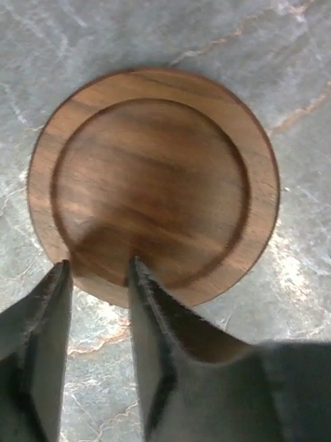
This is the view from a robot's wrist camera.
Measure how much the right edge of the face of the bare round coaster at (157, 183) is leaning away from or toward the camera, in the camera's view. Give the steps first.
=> Normal (right, down, forward): (-0.06, 0.31, -0.95)
Result: 4° toward
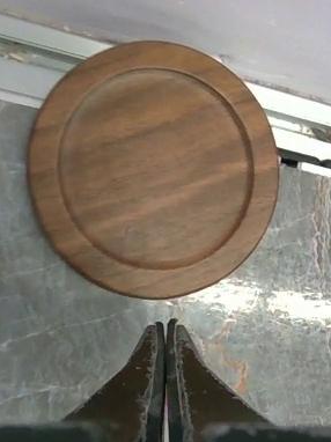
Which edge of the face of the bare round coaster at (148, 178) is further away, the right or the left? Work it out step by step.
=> Normal (right, down, forward): (0.18, -0.04, -0.98)
Result: right
